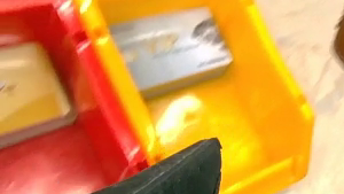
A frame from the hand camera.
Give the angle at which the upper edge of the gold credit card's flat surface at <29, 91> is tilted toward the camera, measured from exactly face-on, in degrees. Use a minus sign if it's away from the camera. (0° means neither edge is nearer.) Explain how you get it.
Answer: Normal (right, down, forward): [0.24, -0.28, -0.93]
Result: -17
